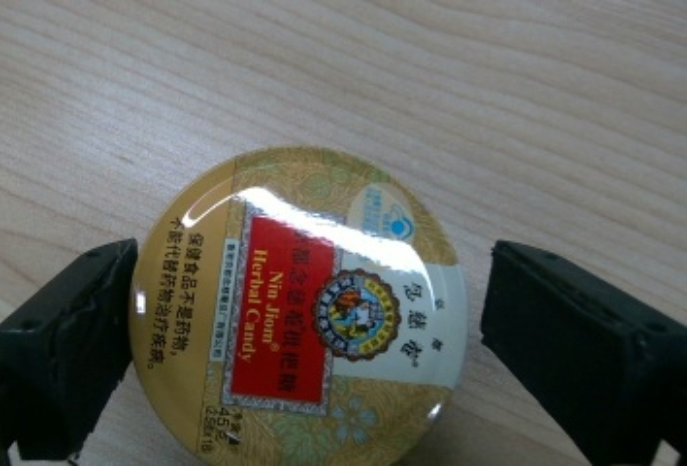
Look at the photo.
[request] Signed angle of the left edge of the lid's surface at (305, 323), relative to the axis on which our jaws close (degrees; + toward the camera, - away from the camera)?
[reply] 0
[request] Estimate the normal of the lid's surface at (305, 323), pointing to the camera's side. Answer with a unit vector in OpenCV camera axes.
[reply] [0.16, -0.16, -0.97]
